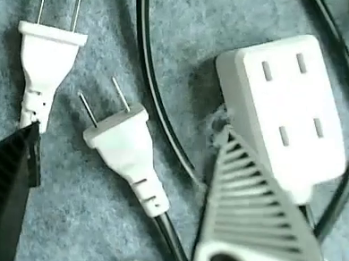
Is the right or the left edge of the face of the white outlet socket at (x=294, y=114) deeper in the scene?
The right edge.
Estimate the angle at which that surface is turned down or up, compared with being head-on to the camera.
Down by 3°.
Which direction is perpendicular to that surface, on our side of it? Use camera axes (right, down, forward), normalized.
x=0.23, y=0.09, z=-0.97
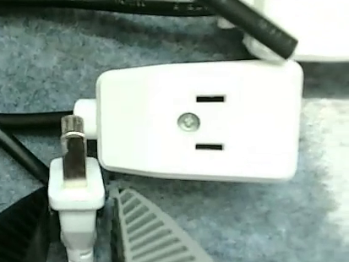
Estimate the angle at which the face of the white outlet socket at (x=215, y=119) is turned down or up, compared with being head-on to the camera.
Down by 6°.
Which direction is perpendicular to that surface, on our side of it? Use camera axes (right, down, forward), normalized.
x=0.04, y=0.13, z=-0.99
